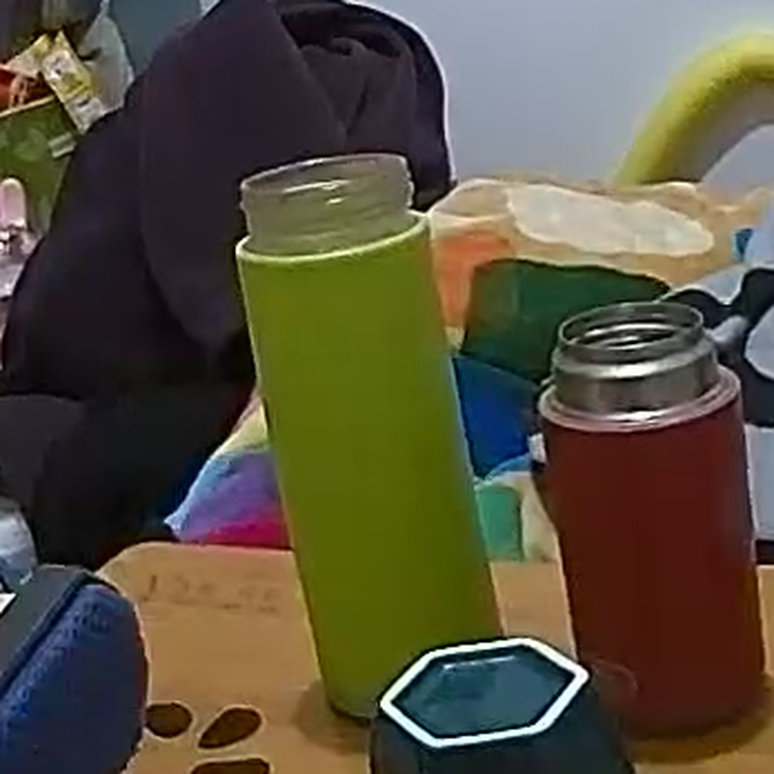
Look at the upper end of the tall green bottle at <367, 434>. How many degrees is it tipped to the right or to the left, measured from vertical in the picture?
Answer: 11° left
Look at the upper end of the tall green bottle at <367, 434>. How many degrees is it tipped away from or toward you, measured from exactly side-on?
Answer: 21° toward
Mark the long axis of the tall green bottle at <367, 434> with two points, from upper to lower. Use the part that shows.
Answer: <321, 158> and <424, 707>
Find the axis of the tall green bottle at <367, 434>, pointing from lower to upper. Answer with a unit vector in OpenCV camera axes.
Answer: x=-0.16, y=-0.94, z=-0.31
